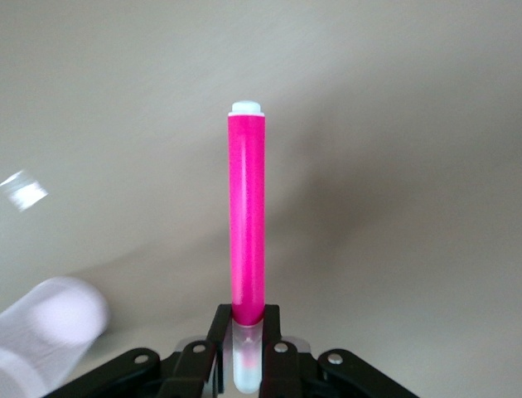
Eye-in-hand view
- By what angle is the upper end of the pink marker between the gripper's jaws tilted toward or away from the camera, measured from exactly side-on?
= 14 degrees toward
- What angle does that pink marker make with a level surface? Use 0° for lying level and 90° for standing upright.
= 10 degrees
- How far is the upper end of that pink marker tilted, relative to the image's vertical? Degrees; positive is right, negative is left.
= -1
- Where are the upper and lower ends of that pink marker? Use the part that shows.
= x=246, y=101 and x=248, y=325
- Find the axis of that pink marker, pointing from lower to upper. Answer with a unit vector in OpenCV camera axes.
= (0.00, -0.98, -0.17)
